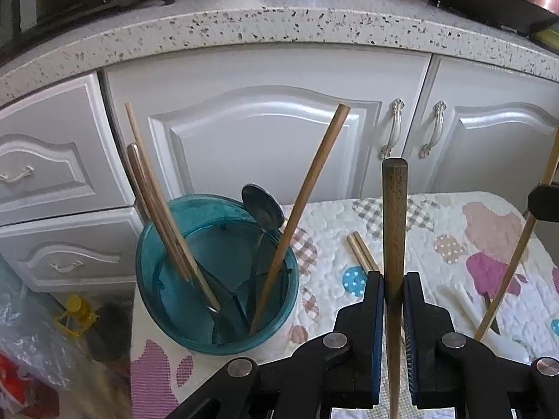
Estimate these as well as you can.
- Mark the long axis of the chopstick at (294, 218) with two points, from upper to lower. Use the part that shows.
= (346, 105) and (251, 334)
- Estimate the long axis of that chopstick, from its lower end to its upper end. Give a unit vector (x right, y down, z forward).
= [0.37, -0.90, -0.25]
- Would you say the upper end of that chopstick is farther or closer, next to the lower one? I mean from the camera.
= Closer.
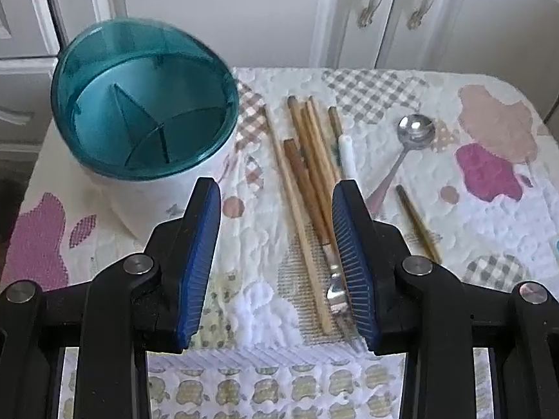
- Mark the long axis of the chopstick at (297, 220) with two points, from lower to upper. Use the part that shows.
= (329, 335) and (265, 104)
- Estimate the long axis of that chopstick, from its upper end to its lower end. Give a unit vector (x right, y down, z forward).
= [0.21, 0.86, -0.47]
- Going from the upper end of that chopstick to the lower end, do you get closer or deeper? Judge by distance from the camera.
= Closer.
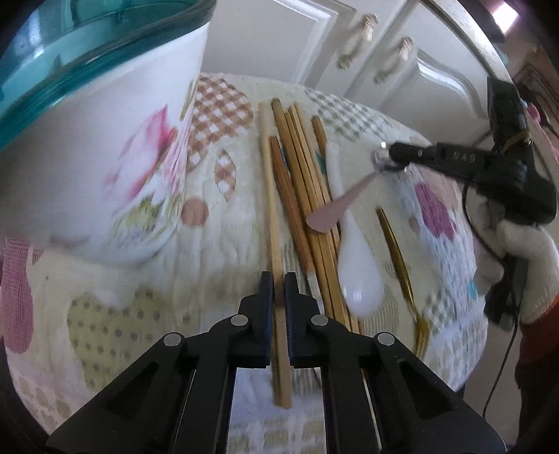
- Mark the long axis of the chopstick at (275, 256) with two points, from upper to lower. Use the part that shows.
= (263, 103) and (288, 408)
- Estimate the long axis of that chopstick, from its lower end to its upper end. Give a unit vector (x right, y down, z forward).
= [-0.09, -0.92, 0.37]
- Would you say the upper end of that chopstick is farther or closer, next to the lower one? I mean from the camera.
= Farther.
